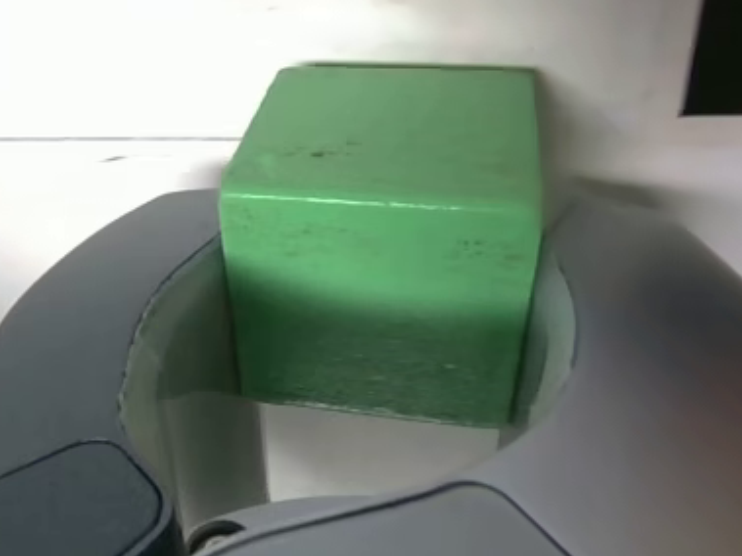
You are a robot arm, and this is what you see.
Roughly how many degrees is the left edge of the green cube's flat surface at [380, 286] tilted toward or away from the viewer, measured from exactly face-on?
Away by 7°
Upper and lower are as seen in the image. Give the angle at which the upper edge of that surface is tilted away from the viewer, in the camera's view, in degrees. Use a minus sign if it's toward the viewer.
-33
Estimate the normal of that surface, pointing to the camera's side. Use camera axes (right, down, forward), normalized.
(-0.11, 0.53, -0.84)
